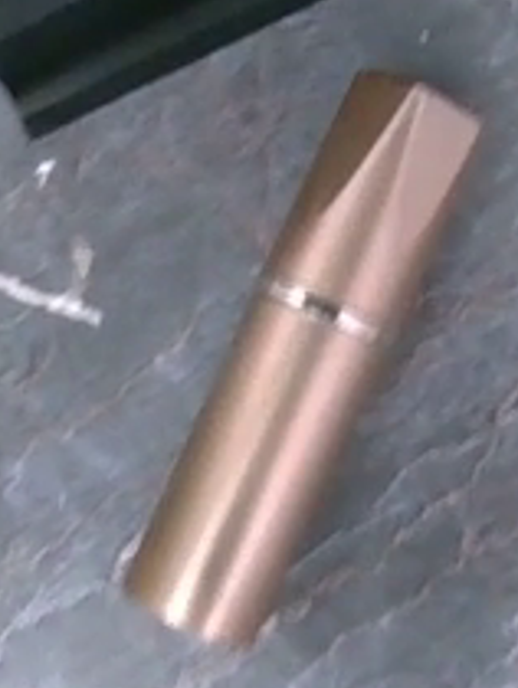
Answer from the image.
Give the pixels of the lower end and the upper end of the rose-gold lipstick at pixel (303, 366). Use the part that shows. (189, 631) and (424, 85)
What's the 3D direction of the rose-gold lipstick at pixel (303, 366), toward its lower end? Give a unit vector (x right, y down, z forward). x=-0.39, y=0.92, z=0.02
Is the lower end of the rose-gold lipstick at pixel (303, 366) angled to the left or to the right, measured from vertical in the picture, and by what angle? 23 degrees left
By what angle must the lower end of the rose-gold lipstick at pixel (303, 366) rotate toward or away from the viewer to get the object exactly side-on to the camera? turn it 1 degree toward the viewer
